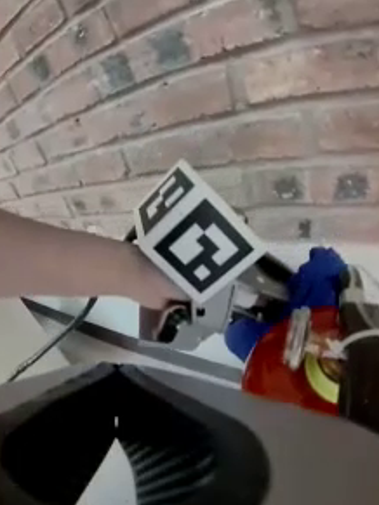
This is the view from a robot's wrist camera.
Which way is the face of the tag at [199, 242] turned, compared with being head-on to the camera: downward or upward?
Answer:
Downward
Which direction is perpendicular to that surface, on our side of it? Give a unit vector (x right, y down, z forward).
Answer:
x=0.02, y=0.36, z=-0.93
